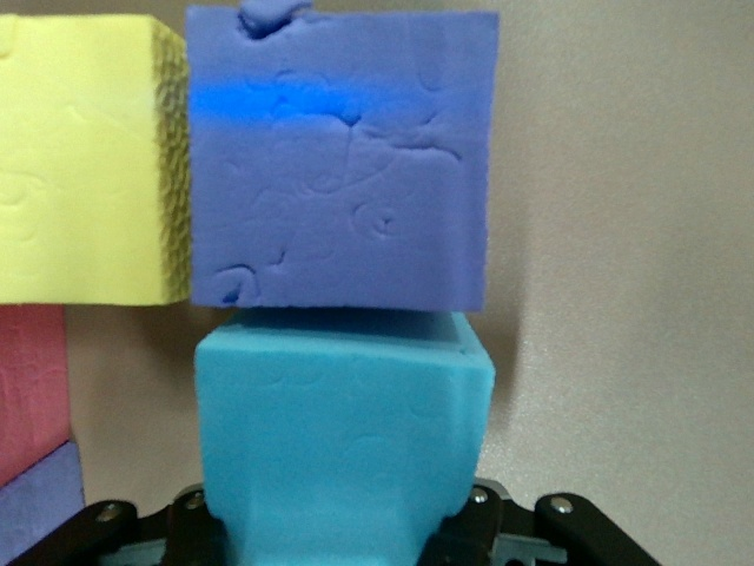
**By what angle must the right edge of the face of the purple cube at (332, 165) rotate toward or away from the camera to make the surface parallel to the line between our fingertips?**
Turn it away from the camera by 4 deg.

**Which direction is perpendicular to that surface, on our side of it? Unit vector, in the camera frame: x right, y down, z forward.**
(-0.06, 0.10, -0.99)

